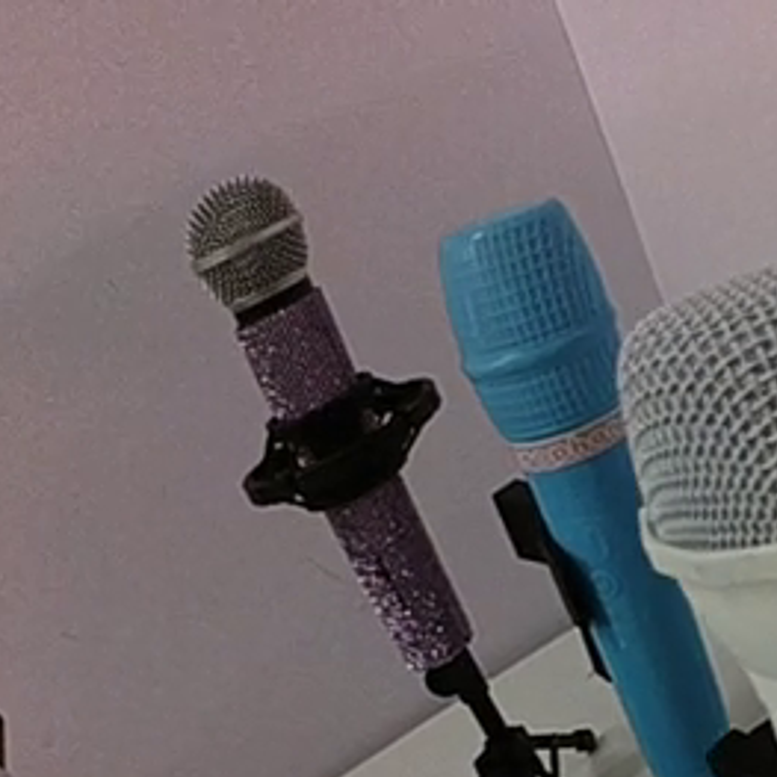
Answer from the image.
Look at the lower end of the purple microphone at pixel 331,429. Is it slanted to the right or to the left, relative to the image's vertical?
to the right
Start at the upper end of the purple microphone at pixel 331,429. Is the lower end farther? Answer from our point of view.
yep
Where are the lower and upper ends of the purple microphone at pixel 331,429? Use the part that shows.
452,666 and 221,185
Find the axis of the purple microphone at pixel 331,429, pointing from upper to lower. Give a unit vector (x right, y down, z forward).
[0.42, 0.89, 0.20]
